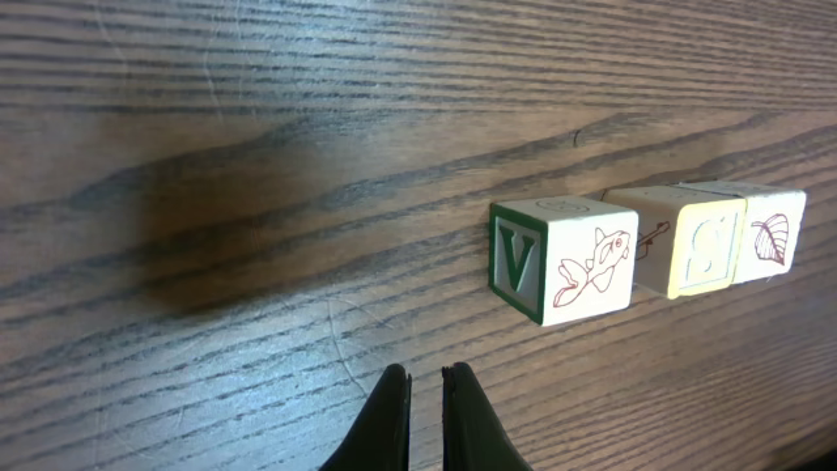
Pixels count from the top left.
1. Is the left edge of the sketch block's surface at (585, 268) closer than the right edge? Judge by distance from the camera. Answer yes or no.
yes
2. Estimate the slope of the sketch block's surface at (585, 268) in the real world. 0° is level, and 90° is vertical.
5 degrees
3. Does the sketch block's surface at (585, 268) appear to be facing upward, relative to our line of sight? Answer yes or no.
no
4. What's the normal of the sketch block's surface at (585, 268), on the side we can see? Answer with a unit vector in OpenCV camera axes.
x=0.28, y=0.22, z=-0.94
